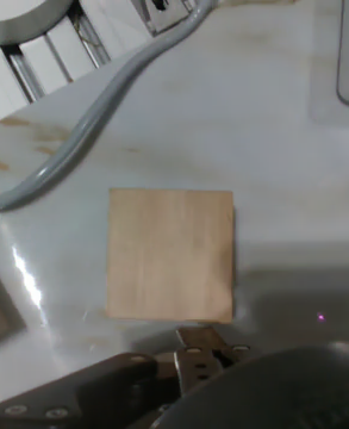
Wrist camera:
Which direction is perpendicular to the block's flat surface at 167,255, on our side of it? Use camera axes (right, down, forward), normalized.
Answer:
x=0.08, y=-0.13, z=-0.99
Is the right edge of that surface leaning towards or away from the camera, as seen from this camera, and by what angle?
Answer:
Away from the camera by 4 degrees.
